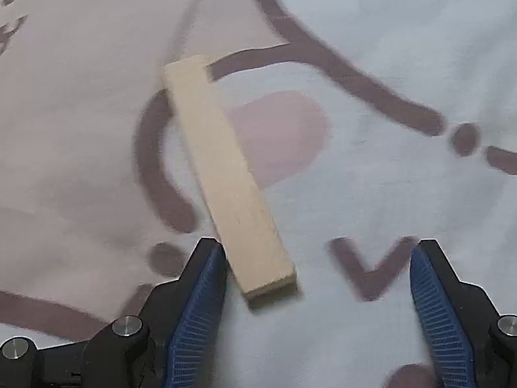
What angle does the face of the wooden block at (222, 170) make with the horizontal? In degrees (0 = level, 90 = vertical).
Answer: 1°
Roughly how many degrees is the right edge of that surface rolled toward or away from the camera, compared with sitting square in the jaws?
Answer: 0°
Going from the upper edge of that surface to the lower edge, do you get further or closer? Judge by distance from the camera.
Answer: closer
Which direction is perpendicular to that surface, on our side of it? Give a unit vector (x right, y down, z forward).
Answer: x=-0.13, y=-0.44, z=-0.89
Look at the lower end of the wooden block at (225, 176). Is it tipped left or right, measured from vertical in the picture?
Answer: right
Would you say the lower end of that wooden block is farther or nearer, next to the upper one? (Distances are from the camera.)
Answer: nearer
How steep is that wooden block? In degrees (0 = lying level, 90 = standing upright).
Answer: 1°
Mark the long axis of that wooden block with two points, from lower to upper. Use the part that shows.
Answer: (274, 290) and (181, 59)
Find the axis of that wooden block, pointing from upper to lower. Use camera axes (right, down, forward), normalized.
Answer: x=0.37, y=0.81, z=-0.46
